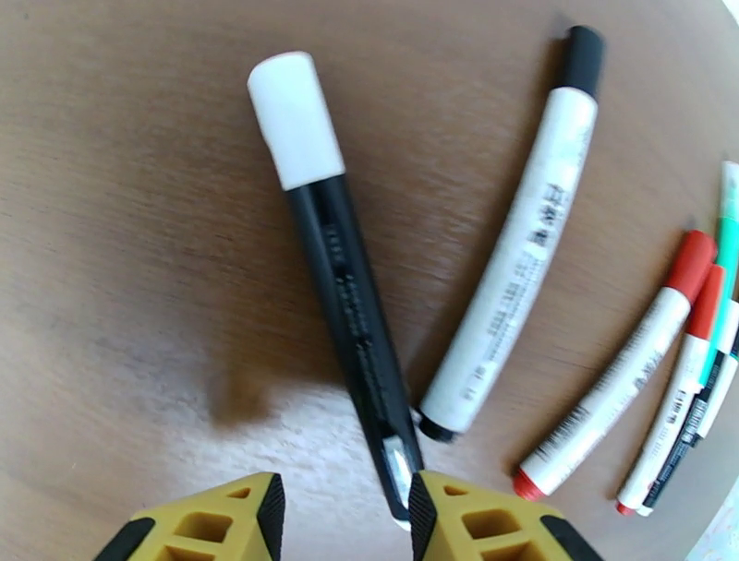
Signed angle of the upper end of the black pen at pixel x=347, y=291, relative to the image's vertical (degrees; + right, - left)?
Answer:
-16
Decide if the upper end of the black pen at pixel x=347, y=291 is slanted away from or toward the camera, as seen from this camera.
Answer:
toward the camera
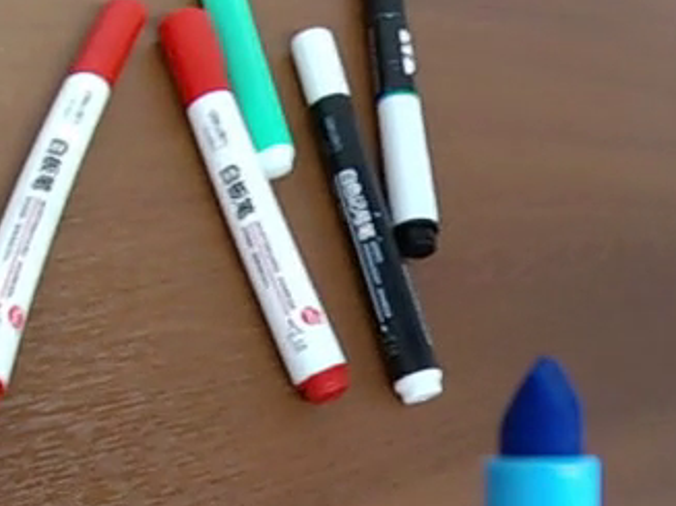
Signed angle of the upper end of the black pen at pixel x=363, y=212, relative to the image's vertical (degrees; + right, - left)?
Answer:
-18
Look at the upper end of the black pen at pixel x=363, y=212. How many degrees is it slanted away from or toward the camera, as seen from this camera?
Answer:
away from the camera by 23 degrees
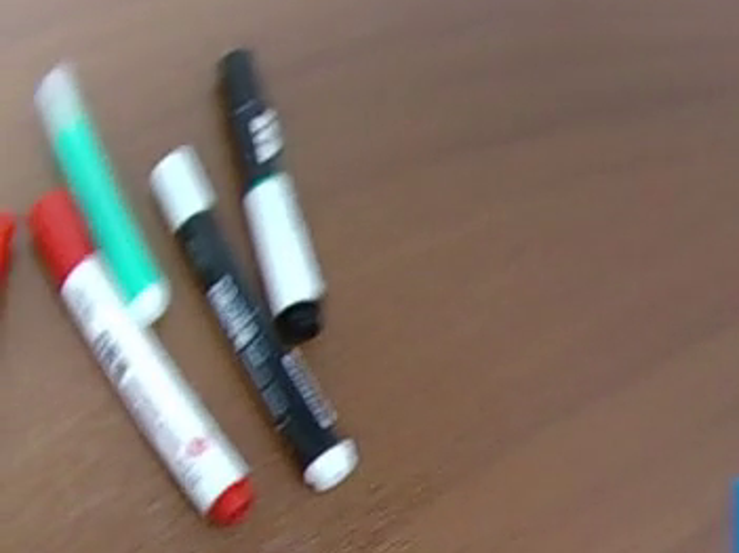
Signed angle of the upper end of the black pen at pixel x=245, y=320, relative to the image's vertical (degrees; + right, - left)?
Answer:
-30
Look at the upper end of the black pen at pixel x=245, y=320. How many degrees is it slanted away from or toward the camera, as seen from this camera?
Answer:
away from the camera by 28 degrees
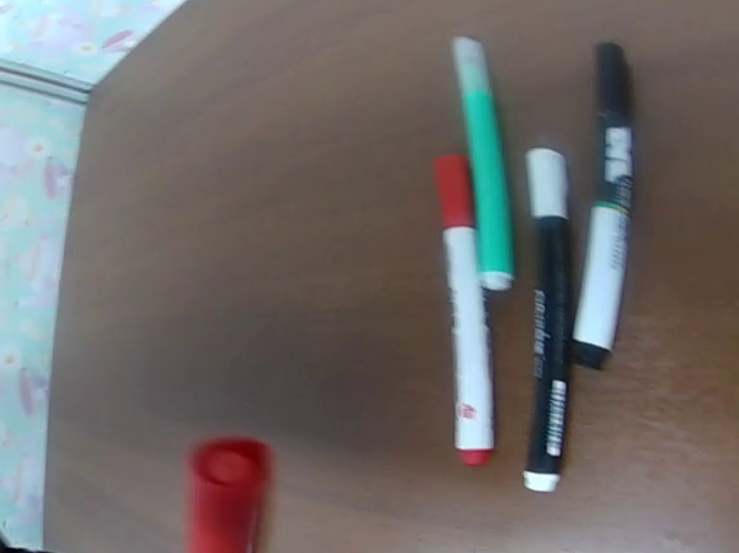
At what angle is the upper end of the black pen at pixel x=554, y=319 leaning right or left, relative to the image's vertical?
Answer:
0 degrees
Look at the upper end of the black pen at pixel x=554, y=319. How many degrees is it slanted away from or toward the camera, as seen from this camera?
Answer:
away from the camera by 9 degrees
